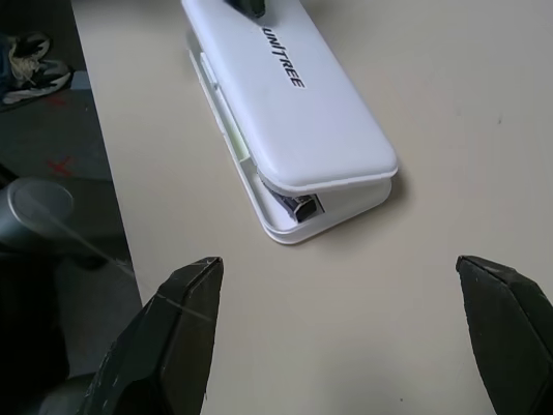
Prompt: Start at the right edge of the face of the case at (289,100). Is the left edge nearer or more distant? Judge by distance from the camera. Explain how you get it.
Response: Normal (right, down, forward): (0.30, -0.58, -0.76)
Result: Nearer.

